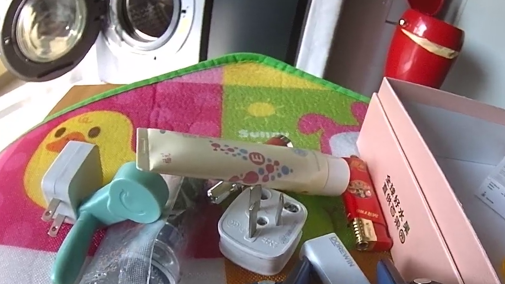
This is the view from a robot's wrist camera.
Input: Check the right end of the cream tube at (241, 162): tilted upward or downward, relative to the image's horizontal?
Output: Down.
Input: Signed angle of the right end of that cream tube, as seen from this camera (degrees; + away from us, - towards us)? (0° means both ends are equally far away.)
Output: 23
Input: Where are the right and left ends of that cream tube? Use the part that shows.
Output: (349, 178) and (134, 147)
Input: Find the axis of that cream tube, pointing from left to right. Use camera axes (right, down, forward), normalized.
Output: (0.91, 0.17, 0.37)
